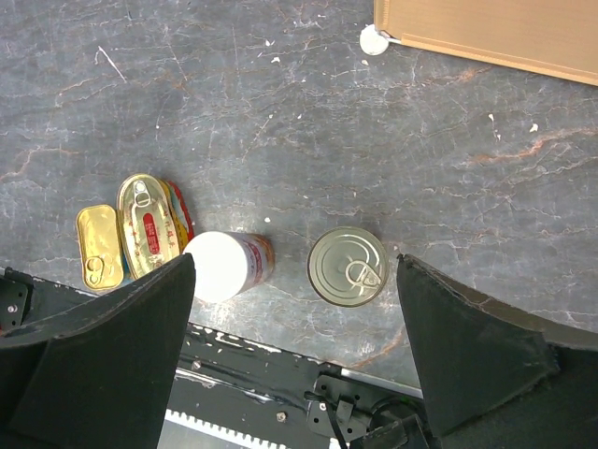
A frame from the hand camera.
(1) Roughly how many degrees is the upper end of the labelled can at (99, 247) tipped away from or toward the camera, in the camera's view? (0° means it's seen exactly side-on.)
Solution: Away by 3 degrees.
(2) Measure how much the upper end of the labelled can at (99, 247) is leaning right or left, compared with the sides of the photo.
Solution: Left by 7 degrees.
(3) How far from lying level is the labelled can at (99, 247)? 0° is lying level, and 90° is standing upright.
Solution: 1 degree.
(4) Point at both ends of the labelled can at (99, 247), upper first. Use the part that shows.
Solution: (94, 205) and (104, 289)
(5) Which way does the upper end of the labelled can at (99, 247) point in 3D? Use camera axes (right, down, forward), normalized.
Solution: [-0.14, -0.99, 0.05]
